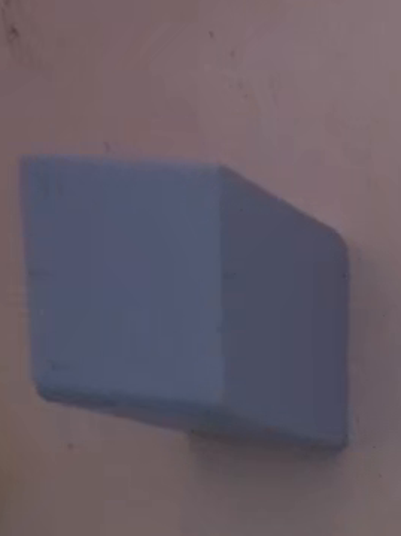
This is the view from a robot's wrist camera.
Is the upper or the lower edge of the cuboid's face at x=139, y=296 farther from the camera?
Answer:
The upper edge.
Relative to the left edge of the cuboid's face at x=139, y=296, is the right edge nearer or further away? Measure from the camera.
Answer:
Nearer.
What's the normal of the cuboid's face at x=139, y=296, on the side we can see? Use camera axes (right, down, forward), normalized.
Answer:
[-0.58, -0.17, -0.79]
